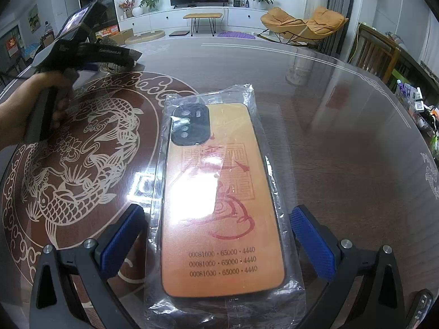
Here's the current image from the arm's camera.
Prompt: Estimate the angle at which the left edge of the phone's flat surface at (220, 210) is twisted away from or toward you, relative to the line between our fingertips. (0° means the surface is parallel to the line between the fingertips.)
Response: 2 degrees away

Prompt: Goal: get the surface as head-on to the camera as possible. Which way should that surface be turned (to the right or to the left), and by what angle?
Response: turn it 1 degree right

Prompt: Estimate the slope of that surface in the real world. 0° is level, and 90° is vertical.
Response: 2 degrees

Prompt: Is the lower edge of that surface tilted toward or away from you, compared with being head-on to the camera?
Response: toward

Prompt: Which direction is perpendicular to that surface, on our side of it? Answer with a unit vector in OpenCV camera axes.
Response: x=-0.02, y=-0.55, z=-0.84

